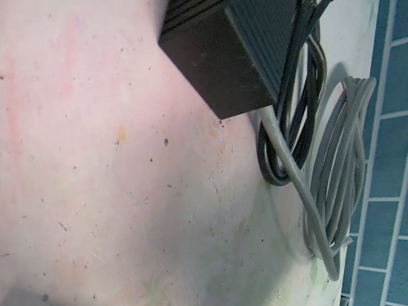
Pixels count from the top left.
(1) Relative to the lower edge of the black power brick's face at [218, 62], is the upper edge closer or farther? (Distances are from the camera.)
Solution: closer
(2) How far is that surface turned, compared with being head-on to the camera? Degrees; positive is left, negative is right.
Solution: 3
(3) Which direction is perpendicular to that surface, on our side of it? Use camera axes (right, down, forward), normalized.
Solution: (-0.08, 0.89, -0.44)
